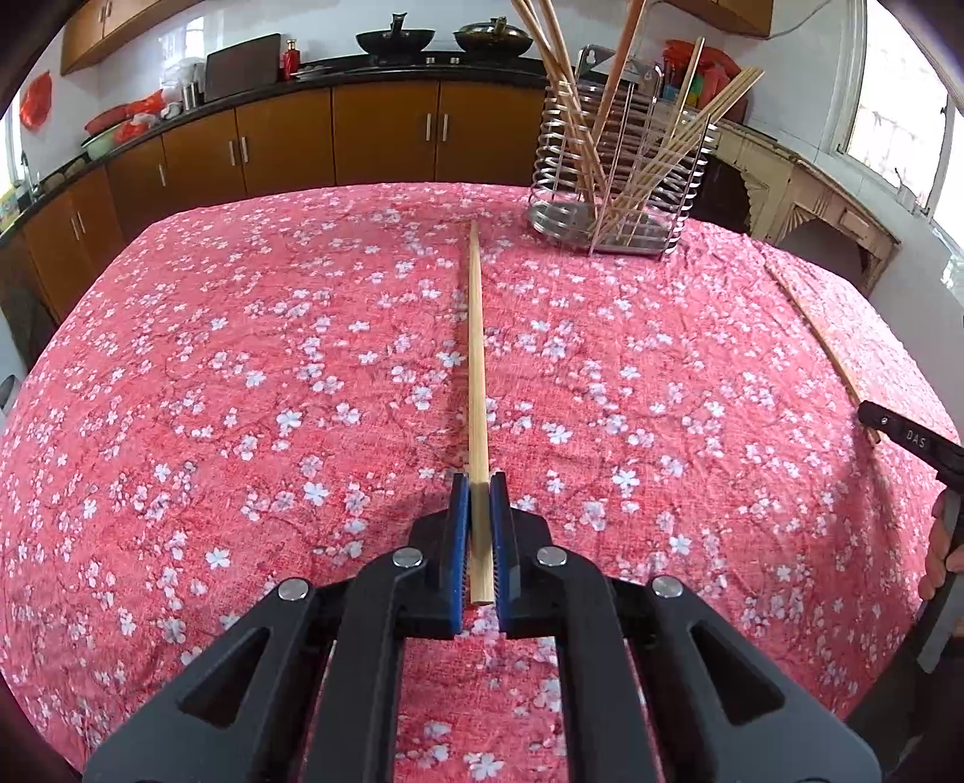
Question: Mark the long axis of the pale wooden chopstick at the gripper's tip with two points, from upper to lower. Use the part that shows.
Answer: 474,221 and 481,603

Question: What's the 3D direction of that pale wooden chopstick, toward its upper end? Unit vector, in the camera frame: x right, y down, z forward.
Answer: [-0.02, -0.75, 0.67]

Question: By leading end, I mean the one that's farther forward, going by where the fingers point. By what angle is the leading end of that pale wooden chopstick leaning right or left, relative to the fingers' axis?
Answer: left by 1°

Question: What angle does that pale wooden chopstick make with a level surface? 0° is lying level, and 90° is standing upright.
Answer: 1°

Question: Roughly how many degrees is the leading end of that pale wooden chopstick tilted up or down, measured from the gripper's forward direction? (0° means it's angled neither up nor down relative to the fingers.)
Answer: up by 33°

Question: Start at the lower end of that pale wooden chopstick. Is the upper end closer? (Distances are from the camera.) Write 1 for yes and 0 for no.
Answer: 0

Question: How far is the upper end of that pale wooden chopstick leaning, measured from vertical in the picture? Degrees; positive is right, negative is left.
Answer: -1

